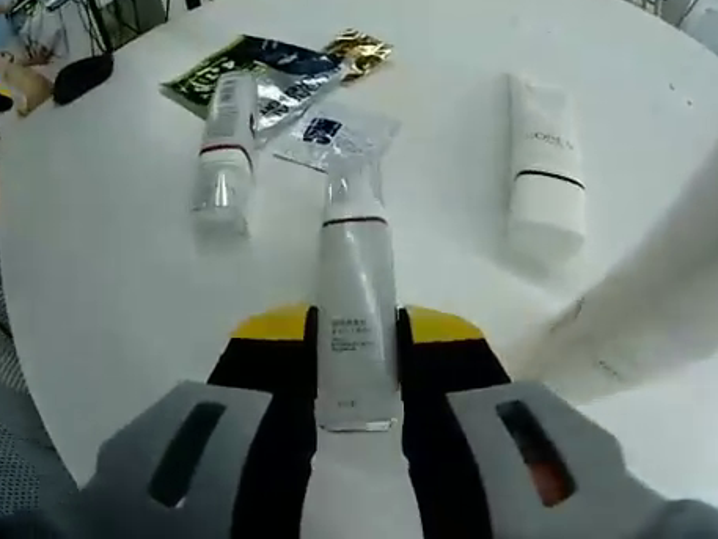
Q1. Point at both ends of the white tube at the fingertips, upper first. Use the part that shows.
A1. [352, 165] and [362, 429]

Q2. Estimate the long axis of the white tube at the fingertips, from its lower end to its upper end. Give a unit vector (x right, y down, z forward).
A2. [-0.03, -0.89, 0.46]

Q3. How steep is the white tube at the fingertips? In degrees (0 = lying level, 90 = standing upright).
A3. 2 degrees

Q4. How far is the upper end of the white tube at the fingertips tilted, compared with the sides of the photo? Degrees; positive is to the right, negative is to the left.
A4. -2

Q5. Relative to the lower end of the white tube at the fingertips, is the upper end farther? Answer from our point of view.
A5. Yes

